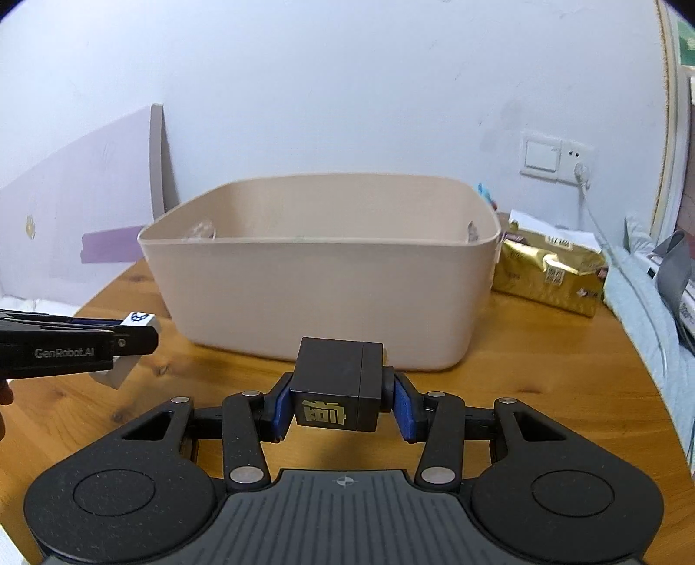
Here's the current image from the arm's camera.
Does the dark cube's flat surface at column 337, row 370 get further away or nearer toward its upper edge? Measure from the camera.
Further away.

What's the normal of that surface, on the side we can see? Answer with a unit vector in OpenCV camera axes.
(0.02, -0.81, -0.58)

